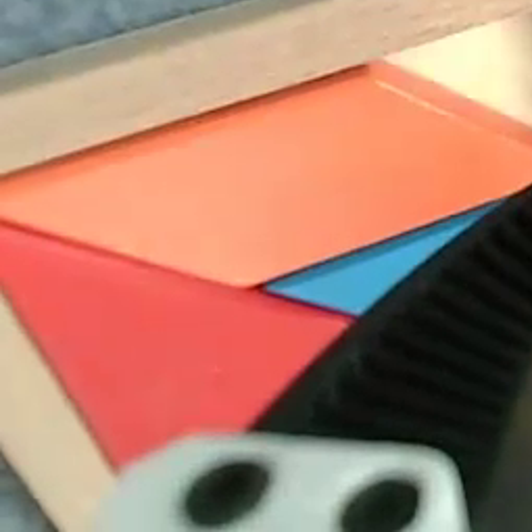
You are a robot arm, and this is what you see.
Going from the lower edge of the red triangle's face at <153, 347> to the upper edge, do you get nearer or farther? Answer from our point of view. Nearer.
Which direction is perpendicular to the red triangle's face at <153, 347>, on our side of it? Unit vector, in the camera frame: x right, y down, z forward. [0.07, 0.54, -0.84]
